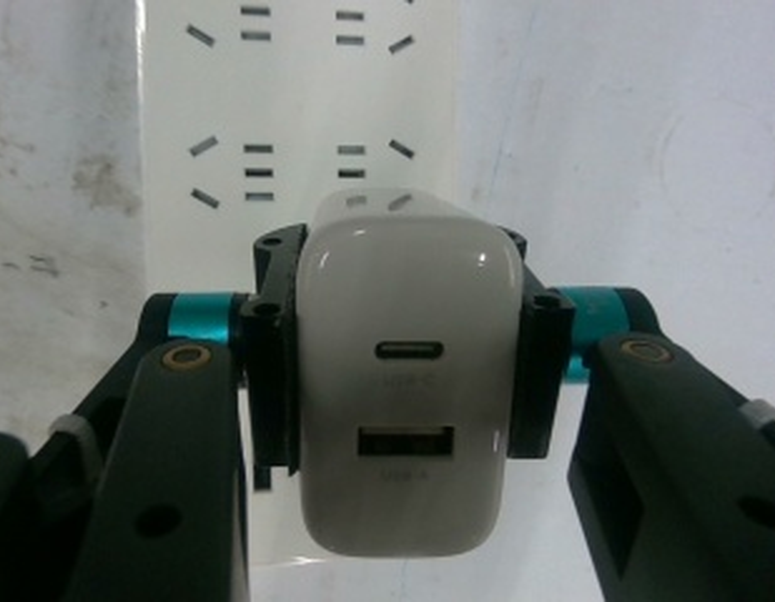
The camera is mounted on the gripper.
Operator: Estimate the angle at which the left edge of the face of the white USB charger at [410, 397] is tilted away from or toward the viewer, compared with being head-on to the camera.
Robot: 6 degrees toward
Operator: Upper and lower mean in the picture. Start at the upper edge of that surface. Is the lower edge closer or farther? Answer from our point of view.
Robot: farther
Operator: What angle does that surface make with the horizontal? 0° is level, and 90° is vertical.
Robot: 13 degrees
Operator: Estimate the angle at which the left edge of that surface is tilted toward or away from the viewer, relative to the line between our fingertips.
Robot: 1 degree away
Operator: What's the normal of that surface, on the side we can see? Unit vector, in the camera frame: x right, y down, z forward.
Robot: (0.07, 0.23, -0.97)
